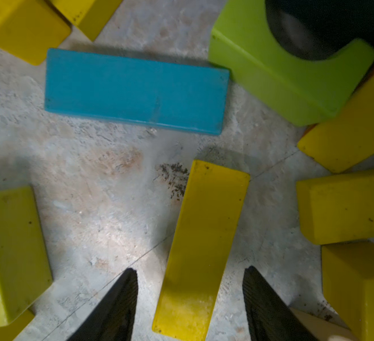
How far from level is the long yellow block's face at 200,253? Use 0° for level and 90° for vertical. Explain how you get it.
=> Normal (right, down, forward): (0.00, 0.10, -0.99)
Up: (0.00, 0.11, -0.99)
Result: 0°
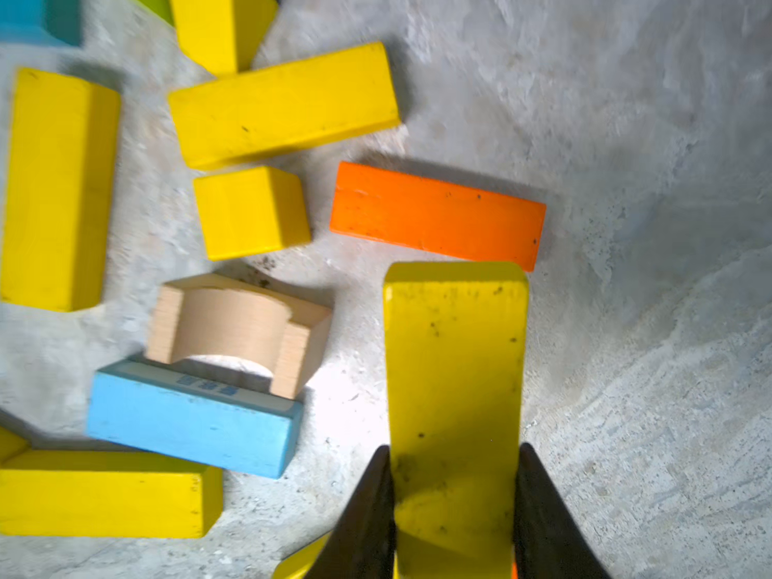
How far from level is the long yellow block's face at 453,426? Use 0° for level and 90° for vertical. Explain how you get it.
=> Normal (right, down, forward): (-0.15, 0.27, -0.95)
Up: (-0.13, 0.16, -0.98)
Result: 6°
